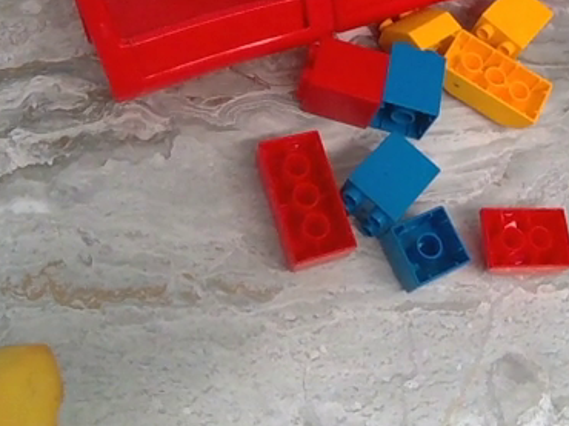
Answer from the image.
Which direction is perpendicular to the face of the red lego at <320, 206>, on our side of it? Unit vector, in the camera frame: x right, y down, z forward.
x=0.04, y=-0.29, z=-0.95
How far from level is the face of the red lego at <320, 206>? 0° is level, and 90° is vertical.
4°
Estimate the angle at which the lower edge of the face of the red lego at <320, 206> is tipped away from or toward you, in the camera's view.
toward me by 18°
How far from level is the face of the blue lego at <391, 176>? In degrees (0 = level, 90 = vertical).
1°
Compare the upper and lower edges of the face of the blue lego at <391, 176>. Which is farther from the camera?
the upper edge
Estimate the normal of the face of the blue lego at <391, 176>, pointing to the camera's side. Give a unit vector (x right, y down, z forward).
x=0.11, y=-0.30, z=-0.95
